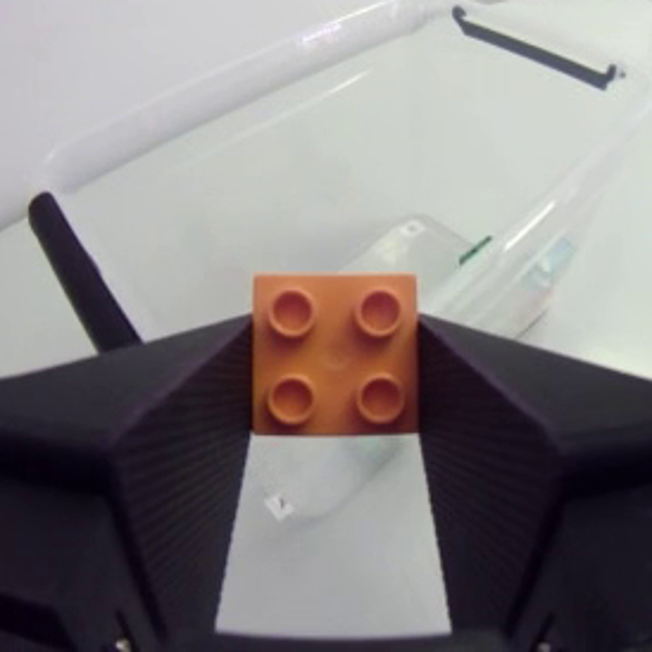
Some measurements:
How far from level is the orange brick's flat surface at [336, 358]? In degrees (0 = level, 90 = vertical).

35°

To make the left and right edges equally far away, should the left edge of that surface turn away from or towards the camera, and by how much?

Turn it 1° away from the camera

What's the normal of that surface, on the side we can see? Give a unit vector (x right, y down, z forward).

(-0.01, -0.02, -1.00)

